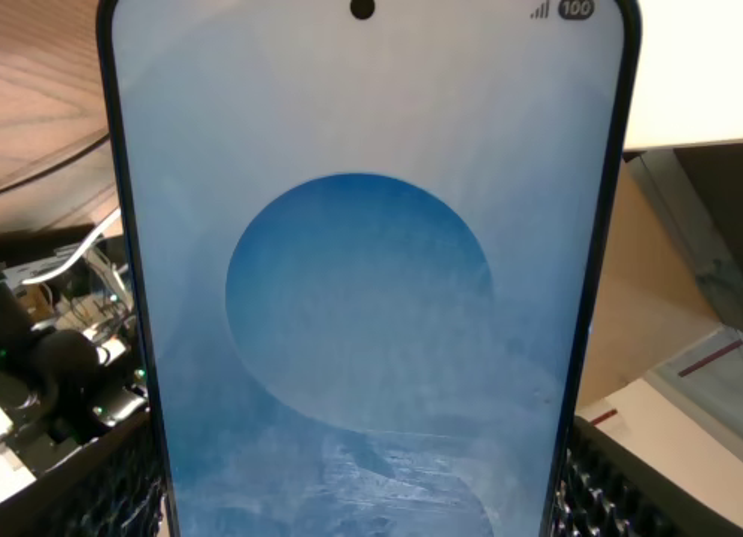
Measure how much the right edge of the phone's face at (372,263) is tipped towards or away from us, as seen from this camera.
towards us by 1 degree
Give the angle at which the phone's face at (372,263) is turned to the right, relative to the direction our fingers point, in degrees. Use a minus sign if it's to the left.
-2
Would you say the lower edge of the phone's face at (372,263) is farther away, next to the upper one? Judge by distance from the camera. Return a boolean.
true
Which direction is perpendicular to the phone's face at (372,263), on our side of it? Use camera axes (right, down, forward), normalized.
[-0.02, 0.31, -0.95]
